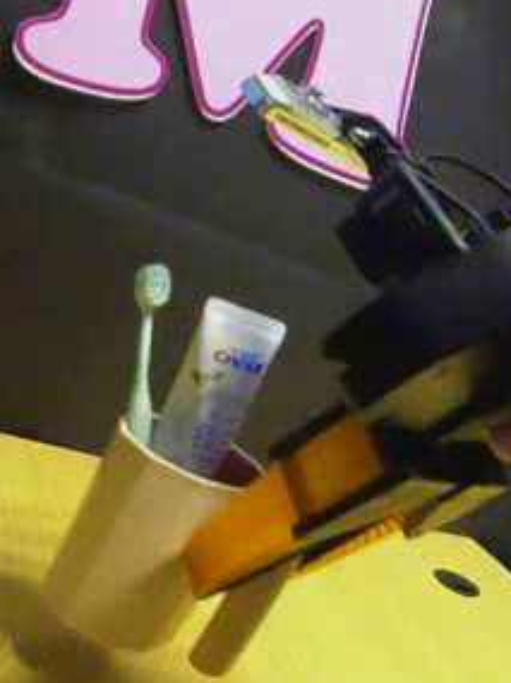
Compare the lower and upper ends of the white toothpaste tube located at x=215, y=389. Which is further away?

the lower end

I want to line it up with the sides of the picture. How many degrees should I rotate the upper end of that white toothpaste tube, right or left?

turn it left by 25 degrees

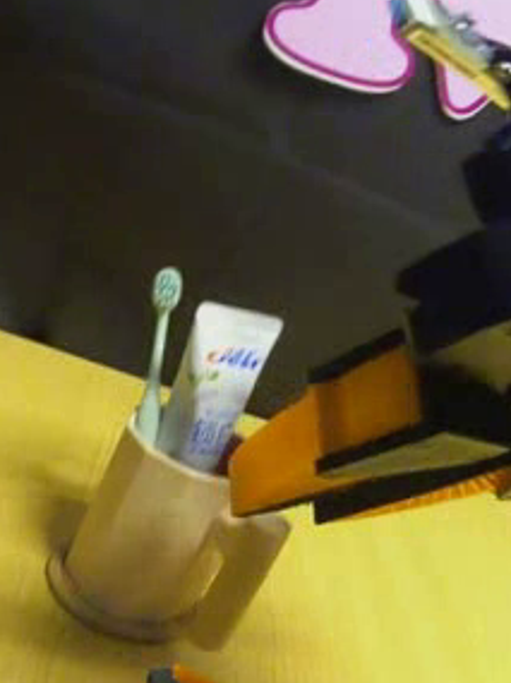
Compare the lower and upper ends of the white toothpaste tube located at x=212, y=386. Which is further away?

the lower end

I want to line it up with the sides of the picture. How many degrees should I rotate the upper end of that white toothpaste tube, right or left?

turn it left by 19 degrees

